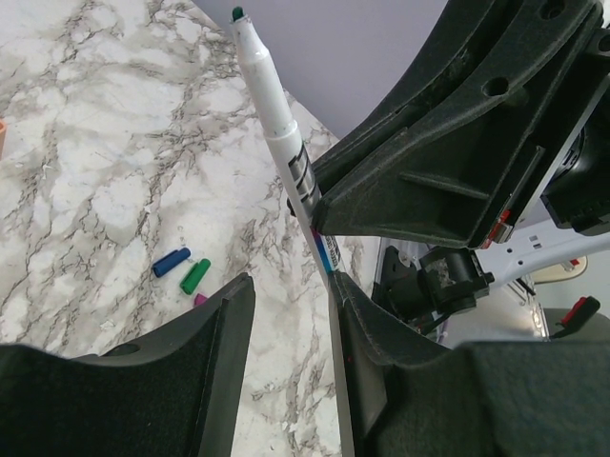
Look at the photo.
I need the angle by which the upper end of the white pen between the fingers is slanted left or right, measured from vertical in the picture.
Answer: Left by 19 degrees.
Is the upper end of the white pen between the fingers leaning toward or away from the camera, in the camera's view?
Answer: Toward.
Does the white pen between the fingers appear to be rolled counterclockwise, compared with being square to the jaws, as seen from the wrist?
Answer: Yep.
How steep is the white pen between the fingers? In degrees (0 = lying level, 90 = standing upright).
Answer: 36 degrees.
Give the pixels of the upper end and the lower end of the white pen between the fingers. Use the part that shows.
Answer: (237,7) and (333,283)
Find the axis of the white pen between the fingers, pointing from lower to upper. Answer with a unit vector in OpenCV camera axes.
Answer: [-0.25, -0.67, -0.70]
